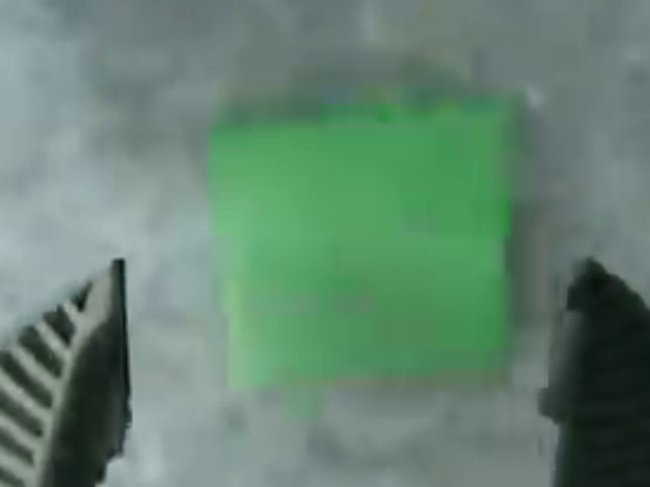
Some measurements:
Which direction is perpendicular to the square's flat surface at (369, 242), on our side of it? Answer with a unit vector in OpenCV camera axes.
x=0.05, y=0.30, z=-0.95
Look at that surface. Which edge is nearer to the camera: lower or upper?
Upper.
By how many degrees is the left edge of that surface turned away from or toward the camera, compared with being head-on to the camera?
Toward by 5 degrees.
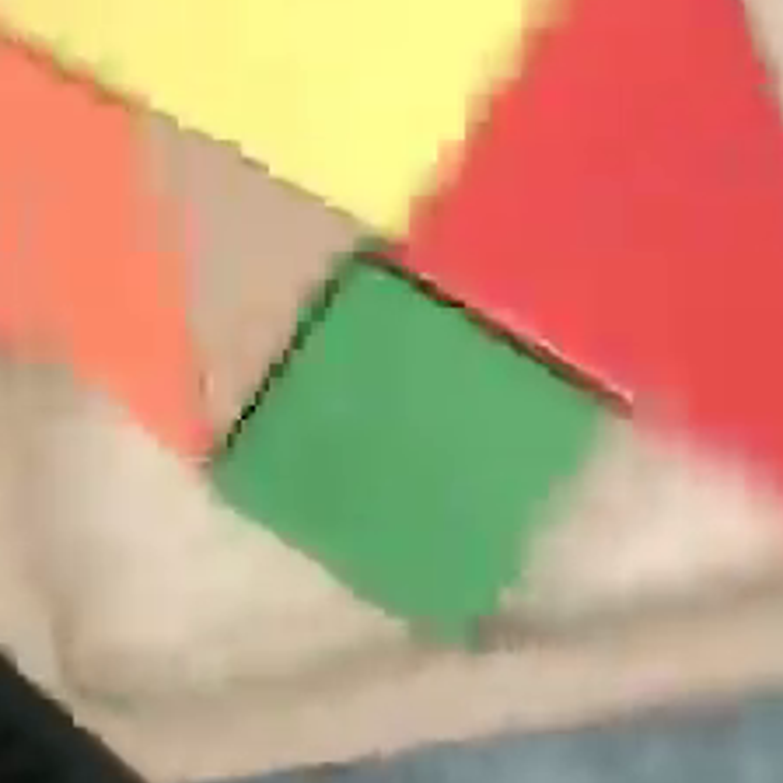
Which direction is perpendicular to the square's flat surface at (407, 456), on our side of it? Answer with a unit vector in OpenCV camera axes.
x=0.23, y=0.04, z=-0.97
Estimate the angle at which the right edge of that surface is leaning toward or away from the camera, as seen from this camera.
Away by 14 degrees.
